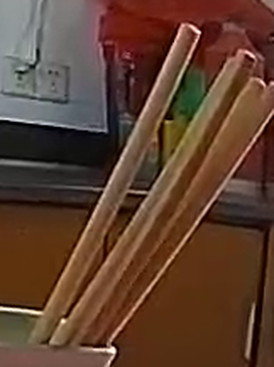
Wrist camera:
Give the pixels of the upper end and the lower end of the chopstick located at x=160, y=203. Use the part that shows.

x=249, y=50 and x=63, y=353

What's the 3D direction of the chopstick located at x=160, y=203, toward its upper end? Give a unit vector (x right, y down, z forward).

[0.55, -0.83, 0.05]

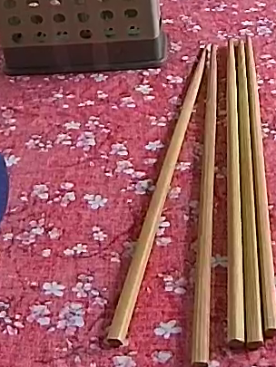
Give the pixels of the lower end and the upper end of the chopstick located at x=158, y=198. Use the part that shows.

x=113, y=345 and x=205, y=48

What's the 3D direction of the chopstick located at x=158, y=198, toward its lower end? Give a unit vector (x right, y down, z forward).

[-0.25, 0.68, -0.69]

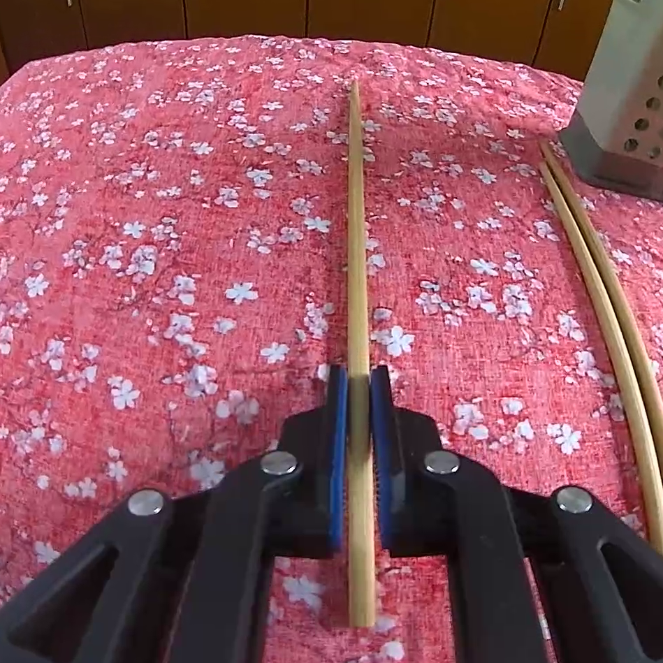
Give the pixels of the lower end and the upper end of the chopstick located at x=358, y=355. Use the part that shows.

x=362, y=627 and x=354, y=80

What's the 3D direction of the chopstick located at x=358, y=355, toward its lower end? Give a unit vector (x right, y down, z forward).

[-0.02, 0.85, -0.52]

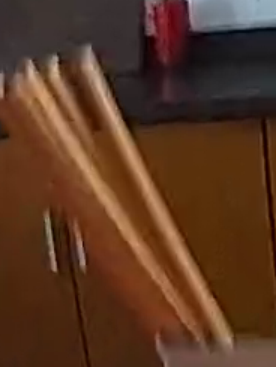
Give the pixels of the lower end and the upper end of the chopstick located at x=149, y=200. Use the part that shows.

x=224, y=347 and x=81, y=50

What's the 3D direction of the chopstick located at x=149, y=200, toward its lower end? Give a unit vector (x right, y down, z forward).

[0.43, 0.87, 0.24]

